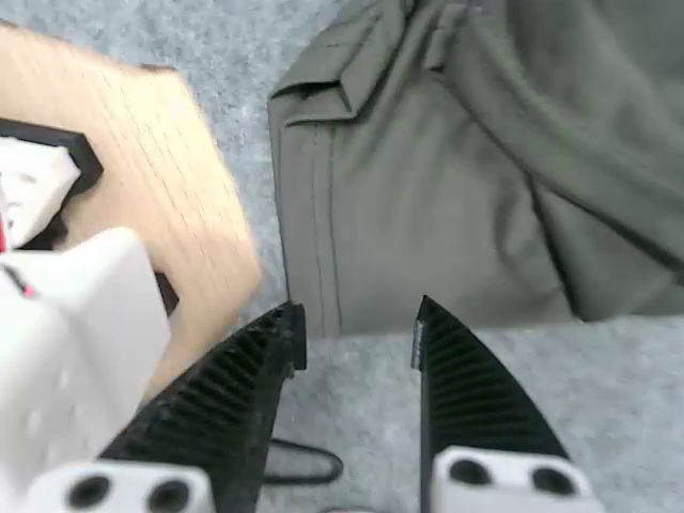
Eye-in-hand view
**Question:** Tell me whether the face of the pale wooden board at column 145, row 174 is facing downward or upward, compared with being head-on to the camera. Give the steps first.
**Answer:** Normal (right, down, forward): (0.01, 0.45, -0.89)
Result: Down.

